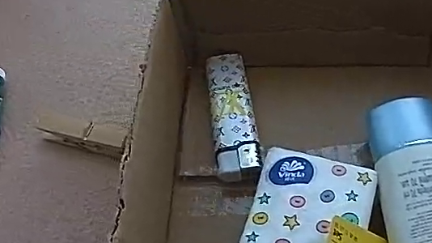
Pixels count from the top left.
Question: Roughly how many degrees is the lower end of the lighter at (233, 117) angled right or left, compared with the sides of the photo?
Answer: 7 degrees right

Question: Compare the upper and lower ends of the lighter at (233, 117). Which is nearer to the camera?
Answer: lower

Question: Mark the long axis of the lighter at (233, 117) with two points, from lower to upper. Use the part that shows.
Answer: (239, 181) and (225, 54)

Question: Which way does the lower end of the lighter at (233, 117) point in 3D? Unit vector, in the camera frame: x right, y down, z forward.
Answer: [0.07, 0.79, -0.61]

